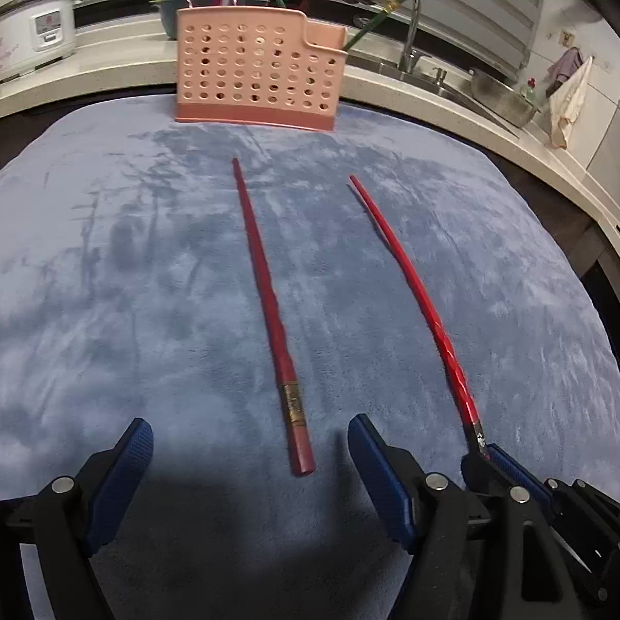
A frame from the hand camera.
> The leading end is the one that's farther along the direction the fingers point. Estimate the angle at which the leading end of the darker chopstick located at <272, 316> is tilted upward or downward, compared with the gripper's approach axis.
42° up
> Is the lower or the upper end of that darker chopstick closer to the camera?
lower
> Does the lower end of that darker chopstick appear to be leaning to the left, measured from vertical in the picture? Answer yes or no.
no
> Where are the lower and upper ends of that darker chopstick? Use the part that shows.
<306, 475> and <233, 158>
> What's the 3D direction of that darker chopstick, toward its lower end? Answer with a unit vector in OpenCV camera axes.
[0.25, 0.80, -0.55]
